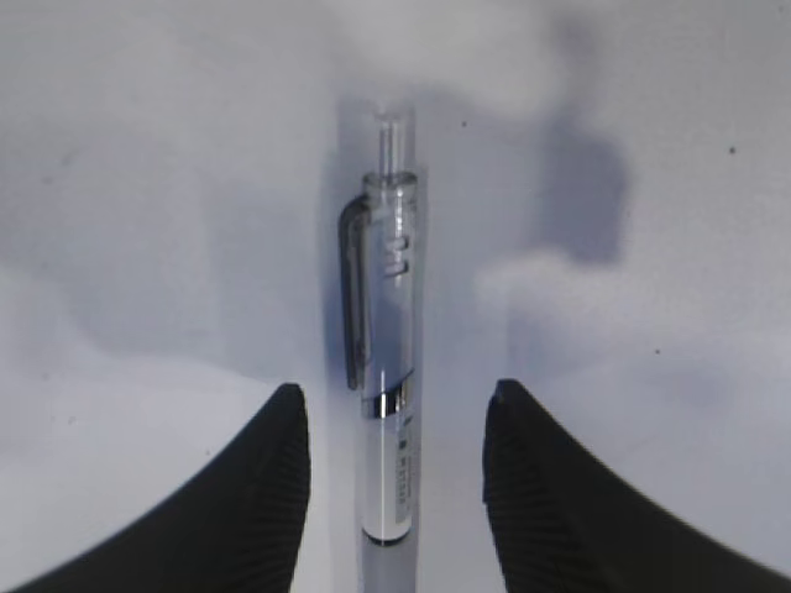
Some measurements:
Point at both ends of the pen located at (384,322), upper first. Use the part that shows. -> (384,114) and (383,545)
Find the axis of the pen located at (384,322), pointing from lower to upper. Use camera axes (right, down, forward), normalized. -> [0.01, -0.94, -0.34]
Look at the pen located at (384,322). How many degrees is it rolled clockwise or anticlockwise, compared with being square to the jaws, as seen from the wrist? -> 0 deg
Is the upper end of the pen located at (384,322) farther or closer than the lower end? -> Closer
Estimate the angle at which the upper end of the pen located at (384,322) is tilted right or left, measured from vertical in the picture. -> 0 deg
